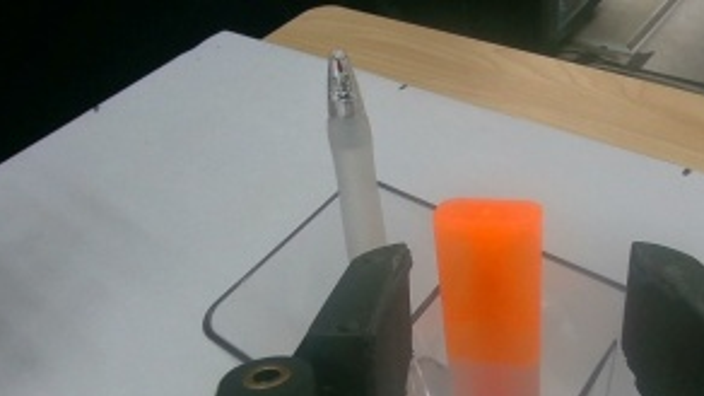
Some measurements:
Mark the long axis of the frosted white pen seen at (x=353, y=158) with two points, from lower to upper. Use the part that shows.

(x=367, y=255) and (x=337, y=51)

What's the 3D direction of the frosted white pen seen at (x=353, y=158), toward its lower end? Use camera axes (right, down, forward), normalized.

[0.13, 0.98, 0.17]

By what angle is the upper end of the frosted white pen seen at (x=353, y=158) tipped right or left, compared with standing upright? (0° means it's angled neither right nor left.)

14 degrees right

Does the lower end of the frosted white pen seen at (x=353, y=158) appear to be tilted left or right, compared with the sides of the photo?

Right

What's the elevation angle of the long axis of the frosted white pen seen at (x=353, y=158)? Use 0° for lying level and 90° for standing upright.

58 degrees

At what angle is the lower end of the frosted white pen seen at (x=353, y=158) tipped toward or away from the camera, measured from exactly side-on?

6 degrees away

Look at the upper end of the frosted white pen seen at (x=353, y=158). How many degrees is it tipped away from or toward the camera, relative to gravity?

30 degrees away

